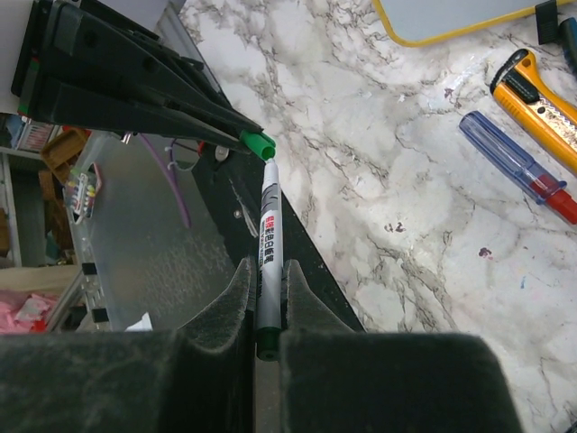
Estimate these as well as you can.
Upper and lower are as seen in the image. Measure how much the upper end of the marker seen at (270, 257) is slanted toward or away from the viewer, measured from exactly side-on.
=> away by 55°
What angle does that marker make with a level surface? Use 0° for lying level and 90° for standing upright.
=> 35°
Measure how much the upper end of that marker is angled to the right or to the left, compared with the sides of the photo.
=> right by 2°
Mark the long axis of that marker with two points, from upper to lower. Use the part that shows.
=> (273, 159) and (268, 360)
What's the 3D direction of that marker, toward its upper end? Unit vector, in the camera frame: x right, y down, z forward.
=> (-0.02, -0.56, 0.83)
